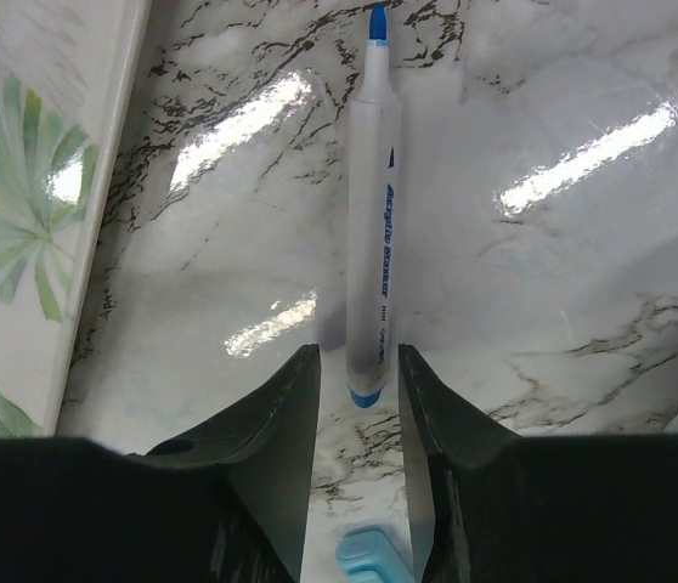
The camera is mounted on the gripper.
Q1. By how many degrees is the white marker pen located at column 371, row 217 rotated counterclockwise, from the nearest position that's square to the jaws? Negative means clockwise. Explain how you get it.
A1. Ends: upper column 378, row 4; lower column 365, row 407
Axis, lower to upper (right, down, forward): (0.00, -0.91, -0.41)
Fingers: (0.04, -0.76, 0.65)
Result: -3

